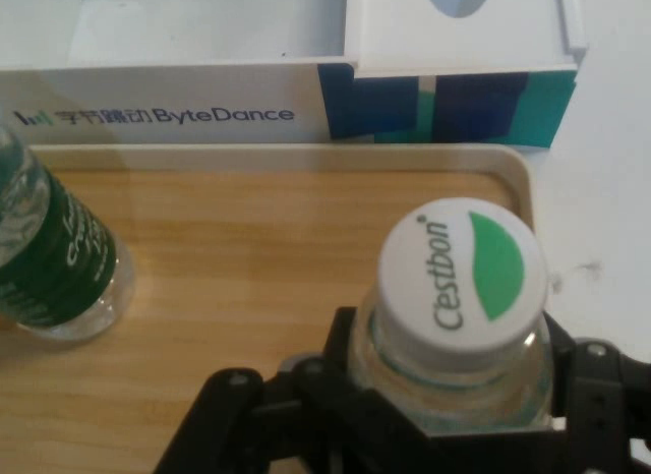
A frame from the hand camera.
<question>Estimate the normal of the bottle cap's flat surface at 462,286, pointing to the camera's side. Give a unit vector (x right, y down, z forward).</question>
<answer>x=-0.02, y=-0.59, z=-0.81</answer>
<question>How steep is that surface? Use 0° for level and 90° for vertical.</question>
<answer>12 degrees</answer>
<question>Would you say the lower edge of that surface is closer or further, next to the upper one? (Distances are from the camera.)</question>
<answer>closer</answer>
